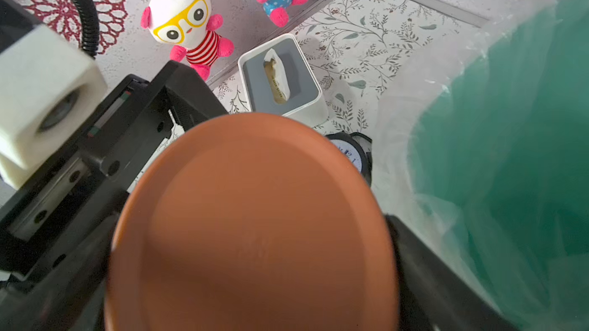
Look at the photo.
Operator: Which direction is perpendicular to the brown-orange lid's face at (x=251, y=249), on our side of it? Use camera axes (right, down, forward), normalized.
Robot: x=0.17, y=-0.25, z=-0.95
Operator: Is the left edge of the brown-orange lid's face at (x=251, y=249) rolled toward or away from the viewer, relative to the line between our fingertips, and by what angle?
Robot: toward by 2 deg
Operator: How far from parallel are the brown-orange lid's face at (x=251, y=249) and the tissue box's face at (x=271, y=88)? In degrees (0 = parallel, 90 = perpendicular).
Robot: 31 deg
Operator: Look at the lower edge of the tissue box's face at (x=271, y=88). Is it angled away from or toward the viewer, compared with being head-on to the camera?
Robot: toward
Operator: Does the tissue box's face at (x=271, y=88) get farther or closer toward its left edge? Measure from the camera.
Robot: farther
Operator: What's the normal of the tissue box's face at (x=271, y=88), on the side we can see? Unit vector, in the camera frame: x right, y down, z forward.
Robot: x=-0.33, y=-0.40, z=-0.85
